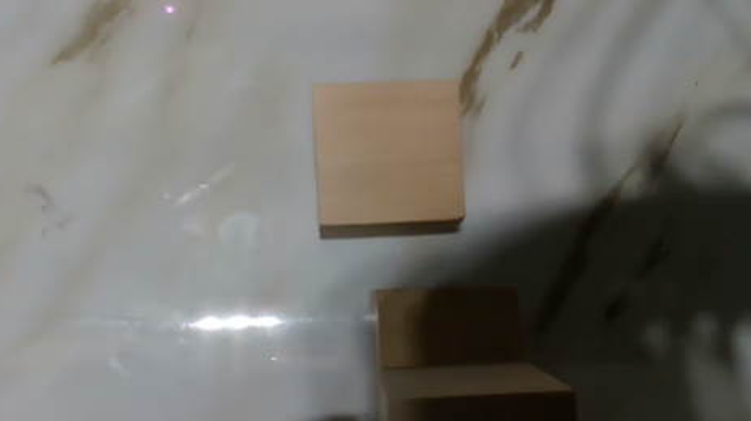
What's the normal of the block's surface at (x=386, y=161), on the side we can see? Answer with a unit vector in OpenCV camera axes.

x=0.08, y=-0.15, z=-0.99

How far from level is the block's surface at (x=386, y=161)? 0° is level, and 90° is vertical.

1°

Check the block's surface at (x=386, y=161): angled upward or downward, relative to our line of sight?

Upward

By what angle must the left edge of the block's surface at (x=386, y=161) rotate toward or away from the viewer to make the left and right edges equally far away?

Turn it 6° away from the viewer

